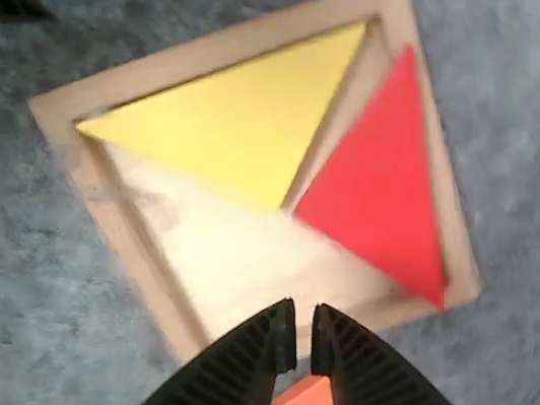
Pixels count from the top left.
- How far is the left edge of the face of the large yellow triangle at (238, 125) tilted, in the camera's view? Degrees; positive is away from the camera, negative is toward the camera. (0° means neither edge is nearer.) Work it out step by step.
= Normal (right, down, forward): (-0.01, 0.25, -0.97)
Result: 4
